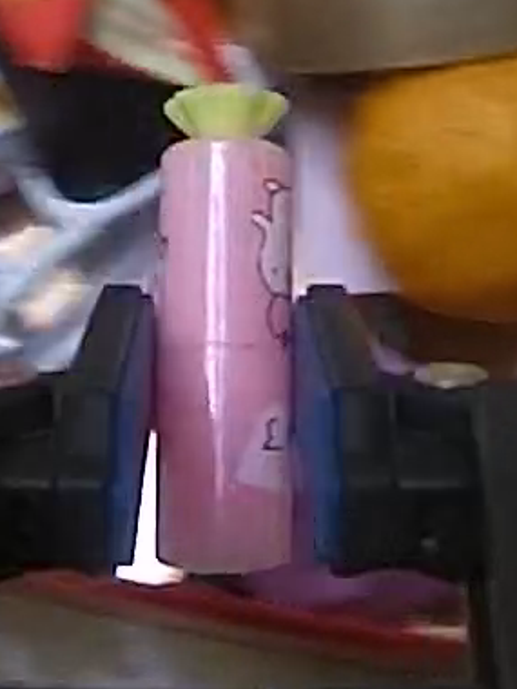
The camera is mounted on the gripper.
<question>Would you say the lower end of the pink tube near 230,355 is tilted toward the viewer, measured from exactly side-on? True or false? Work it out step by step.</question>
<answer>Ends: lower 231,572; upper 229,138
Axis, upper to lower (right, down, forward): x=0.01, y=0.95, z=-0.30
Result: true</answer>
